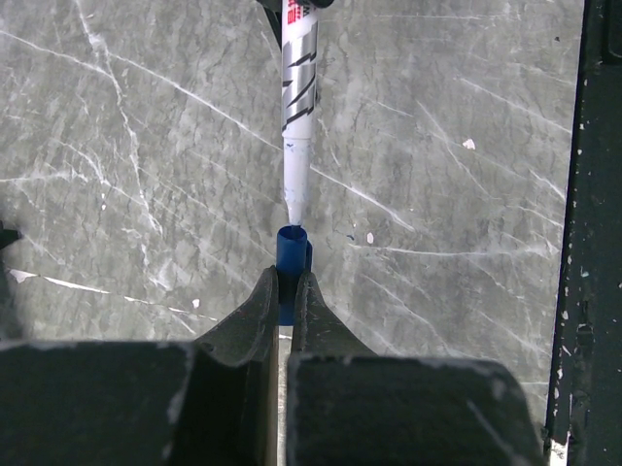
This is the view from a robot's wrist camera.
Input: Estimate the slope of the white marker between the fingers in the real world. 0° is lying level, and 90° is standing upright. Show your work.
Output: Ends: upper column 300, row 0; lower column 296, row 224
Axis, lower to upper (right, down, forward): x=0.03, y=-0.90, z=-0.43
Up: x=-0.14, y=-0.23, z=-0.96
Result: 38 degrees.
